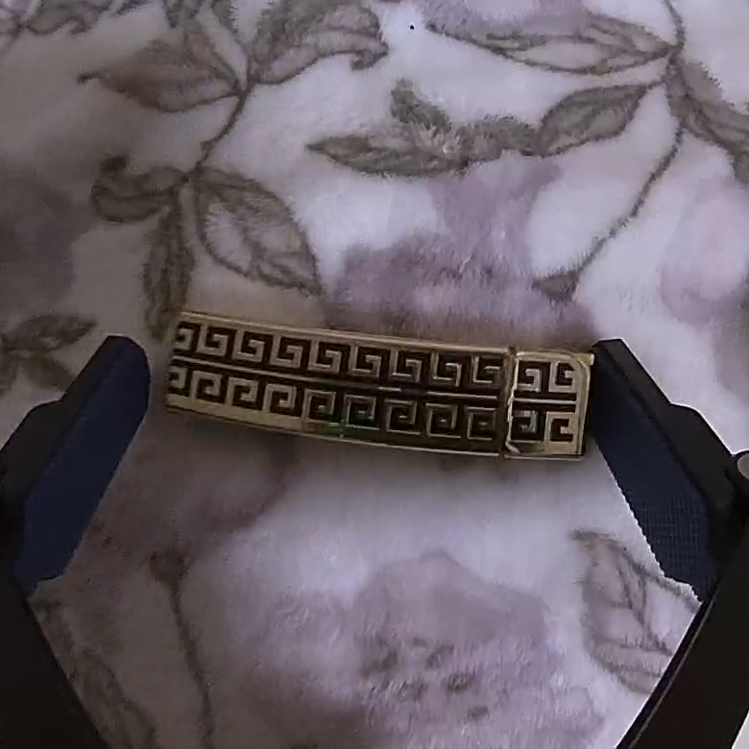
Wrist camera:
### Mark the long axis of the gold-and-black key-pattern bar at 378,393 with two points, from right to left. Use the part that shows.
587,411 and 170,356

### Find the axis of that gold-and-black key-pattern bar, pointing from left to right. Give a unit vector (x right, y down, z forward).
x=0.99, y=0.13, z=-0.08

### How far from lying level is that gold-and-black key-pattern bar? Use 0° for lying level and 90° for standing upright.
0°.

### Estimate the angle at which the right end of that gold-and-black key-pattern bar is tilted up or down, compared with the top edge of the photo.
8° down.

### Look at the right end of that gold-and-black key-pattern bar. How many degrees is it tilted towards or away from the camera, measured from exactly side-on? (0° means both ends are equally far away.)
5° towards the camera.

